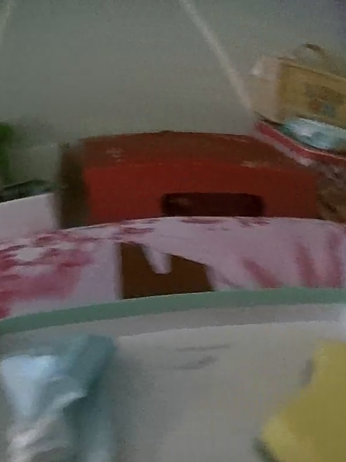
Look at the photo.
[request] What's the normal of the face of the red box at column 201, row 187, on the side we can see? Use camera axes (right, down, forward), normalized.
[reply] x=0.22, y=0.09, z=-0.97
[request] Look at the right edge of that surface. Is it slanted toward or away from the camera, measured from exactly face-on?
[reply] Away from the camera
